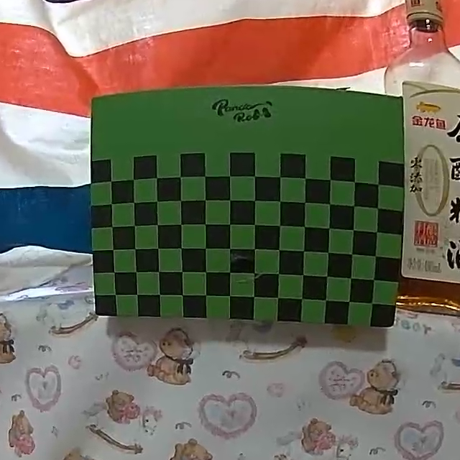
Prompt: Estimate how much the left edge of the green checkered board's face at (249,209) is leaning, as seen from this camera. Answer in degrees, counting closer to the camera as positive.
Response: -3

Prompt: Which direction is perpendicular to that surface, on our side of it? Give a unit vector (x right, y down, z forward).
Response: (-0.09, 0.04, -0.99)

